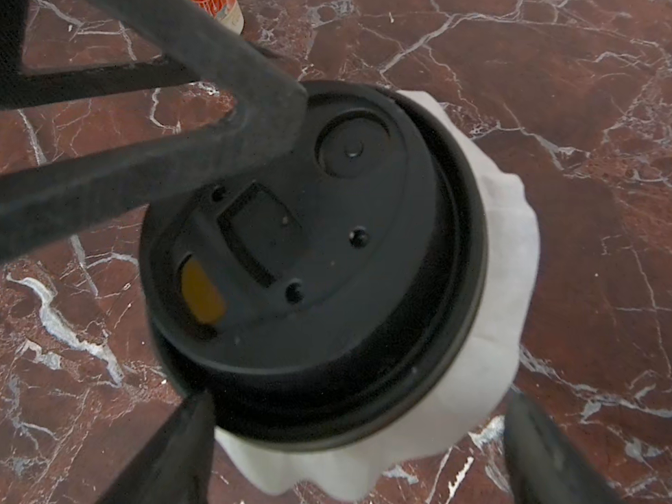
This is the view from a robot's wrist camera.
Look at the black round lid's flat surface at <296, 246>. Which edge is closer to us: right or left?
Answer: The right edge.
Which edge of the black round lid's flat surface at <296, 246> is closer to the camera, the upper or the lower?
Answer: The lower edge.
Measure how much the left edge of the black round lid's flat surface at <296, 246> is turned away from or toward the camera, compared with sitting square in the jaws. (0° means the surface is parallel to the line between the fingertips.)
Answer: Away from the camera by 16 degrees.
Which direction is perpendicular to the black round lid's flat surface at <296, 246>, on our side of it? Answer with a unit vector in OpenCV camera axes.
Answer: x=-0.31, y=-0.35, z=-0.88
